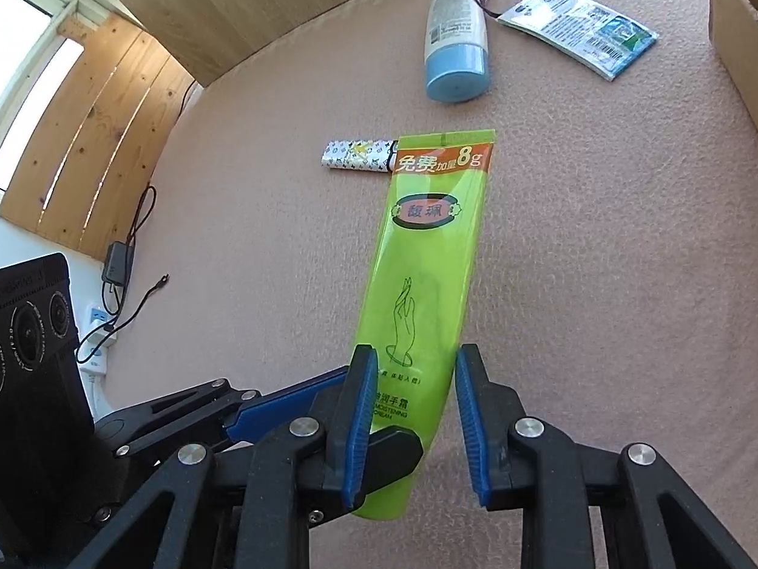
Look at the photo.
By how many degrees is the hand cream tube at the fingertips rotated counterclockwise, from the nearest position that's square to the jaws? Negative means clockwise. -8
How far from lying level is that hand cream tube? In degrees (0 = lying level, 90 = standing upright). 4°
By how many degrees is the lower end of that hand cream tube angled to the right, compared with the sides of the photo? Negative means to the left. -7
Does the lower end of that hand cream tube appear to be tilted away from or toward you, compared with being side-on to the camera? Toward
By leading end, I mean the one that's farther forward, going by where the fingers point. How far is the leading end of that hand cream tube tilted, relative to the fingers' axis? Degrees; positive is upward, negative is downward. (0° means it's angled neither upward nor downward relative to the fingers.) 63
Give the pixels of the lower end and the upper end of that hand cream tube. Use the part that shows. (398, 447) and (440, 122)
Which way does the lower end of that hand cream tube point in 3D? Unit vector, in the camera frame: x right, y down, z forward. x=-0.14, y=0.98, z=-0.13
